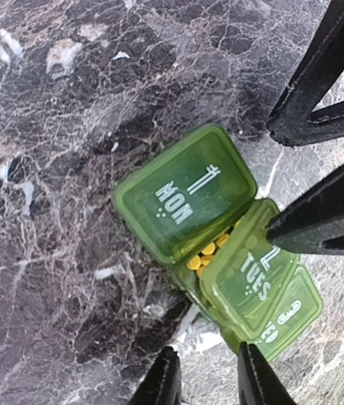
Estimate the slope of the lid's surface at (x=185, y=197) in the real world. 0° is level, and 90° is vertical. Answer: 1°
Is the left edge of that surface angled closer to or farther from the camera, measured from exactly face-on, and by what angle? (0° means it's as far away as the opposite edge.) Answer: 15° closer
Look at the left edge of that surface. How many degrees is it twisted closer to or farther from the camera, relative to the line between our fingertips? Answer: 20° closer
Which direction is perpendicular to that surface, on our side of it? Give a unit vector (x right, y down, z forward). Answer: x=0.22, y=0.05, z=-0.97
